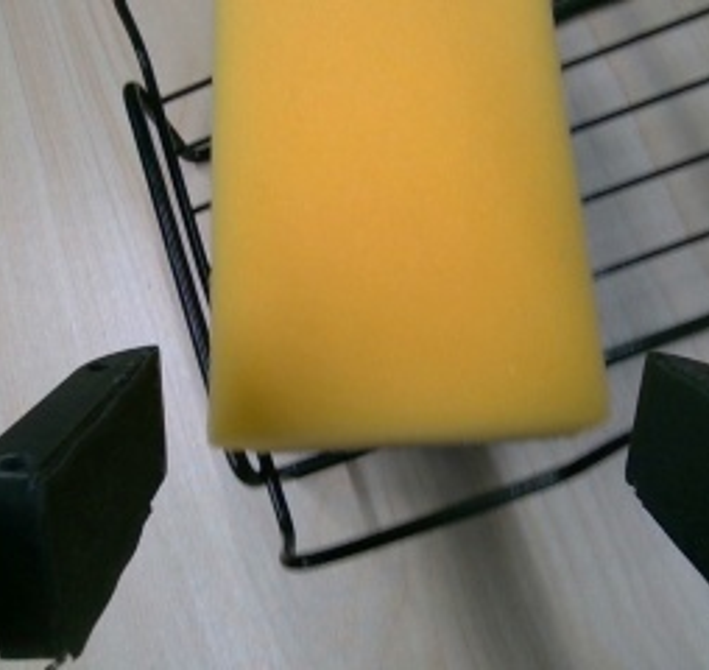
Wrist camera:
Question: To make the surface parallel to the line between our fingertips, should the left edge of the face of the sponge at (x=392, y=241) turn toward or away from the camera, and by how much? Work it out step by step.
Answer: Normal (right, down, forward): x=-0.11, y=-0.20, z=-0.97
Line between the fingertips: x=1.00, y=0.01, z=0.04
Result: Turn it toward the camera by 8 degrees

